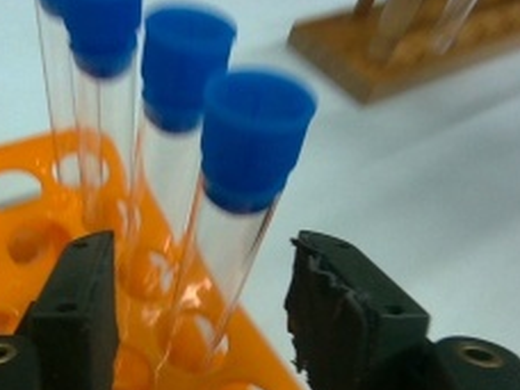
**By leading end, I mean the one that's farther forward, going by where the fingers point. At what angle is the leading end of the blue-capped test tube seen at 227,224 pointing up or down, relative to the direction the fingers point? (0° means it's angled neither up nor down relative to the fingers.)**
55 degrees down

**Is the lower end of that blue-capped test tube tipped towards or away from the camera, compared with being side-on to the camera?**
away

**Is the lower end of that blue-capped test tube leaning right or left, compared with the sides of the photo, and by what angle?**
15 degrees left

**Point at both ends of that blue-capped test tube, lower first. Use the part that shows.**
188,369 and 268,70

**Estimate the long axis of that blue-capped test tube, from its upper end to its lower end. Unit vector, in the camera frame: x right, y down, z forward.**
[-0.22, 0.70, 0.68]

